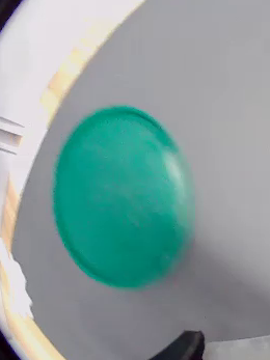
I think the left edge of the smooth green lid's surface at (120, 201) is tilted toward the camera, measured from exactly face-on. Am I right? no
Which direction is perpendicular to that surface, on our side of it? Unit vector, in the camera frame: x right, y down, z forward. (-0.41, -0.09, -0.91)
